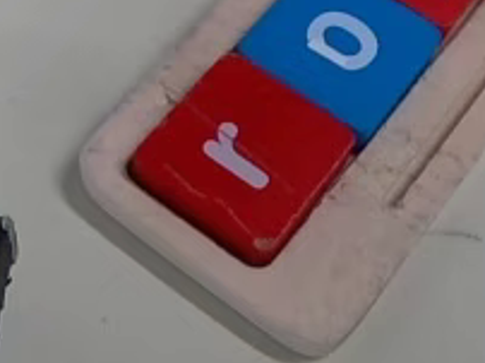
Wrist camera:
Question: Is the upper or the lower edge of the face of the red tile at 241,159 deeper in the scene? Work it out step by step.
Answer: Normal (right, down, forward): x=0.11, y=-0.39, z=-0.91
Result: Upper.

